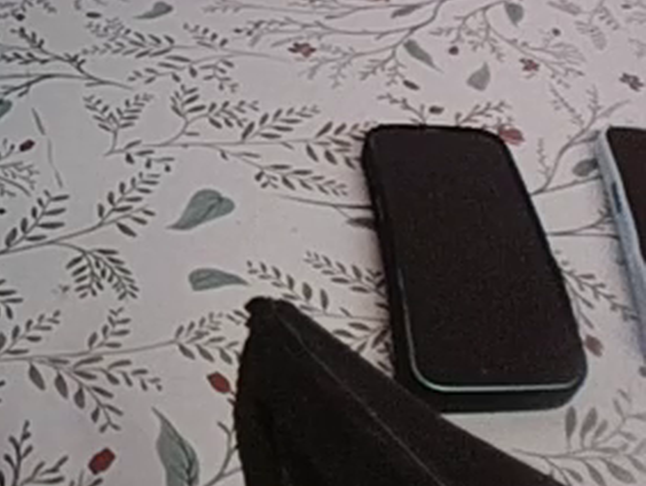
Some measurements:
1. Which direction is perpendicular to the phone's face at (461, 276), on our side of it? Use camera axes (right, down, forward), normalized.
(0.22, -0.69, -0.69)
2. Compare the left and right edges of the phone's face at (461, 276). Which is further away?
the right edge
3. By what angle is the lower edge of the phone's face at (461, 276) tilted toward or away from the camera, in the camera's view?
44° toward the camera
